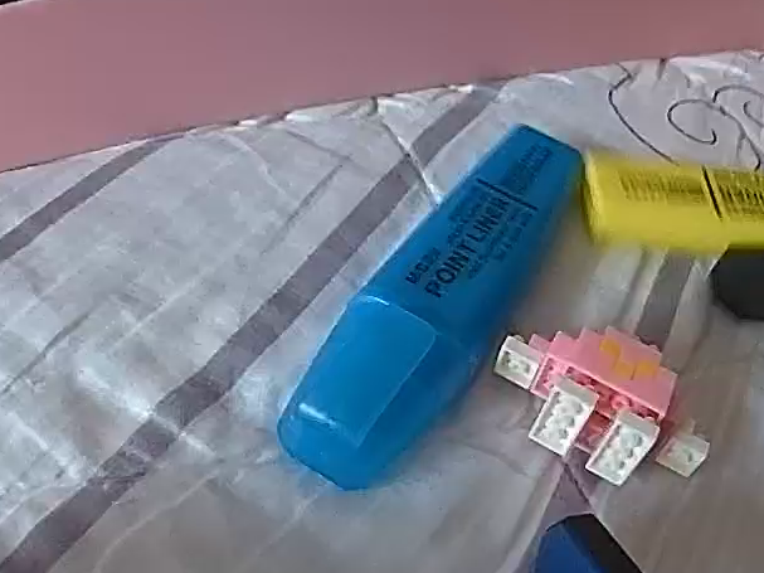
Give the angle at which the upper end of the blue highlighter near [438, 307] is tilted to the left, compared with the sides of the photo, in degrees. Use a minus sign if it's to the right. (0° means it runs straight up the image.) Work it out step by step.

Ends: upper [555, 134]; lower [312, 475]
Result: -36

